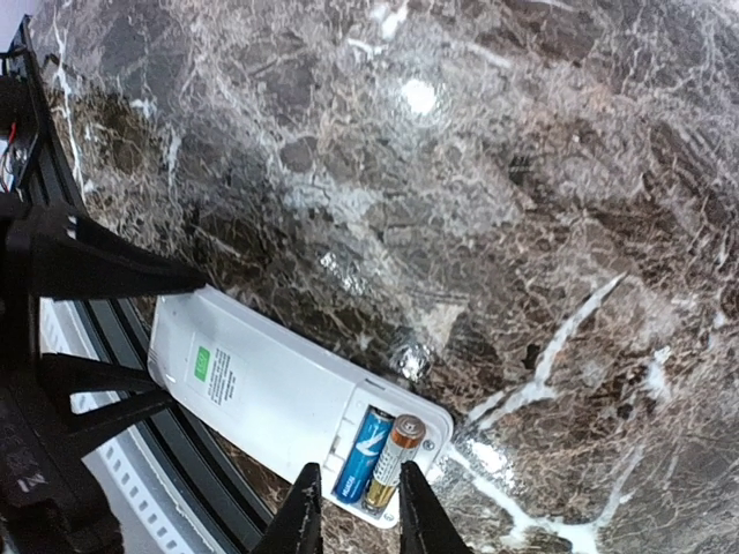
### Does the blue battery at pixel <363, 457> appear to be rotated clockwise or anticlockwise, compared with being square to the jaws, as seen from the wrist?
Clockwise.

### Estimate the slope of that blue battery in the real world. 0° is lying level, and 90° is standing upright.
0 degrees.

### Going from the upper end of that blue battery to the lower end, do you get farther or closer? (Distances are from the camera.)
Farther.

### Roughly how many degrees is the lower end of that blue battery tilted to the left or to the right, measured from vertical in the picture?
Left by 24 degrees.

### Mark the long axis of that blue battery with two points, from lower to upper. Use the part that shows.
<343, 502> and <383, 411>

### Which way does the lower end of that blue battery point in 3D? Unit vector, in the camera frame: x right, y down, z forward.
(-0.32, 0.93, 0.16)

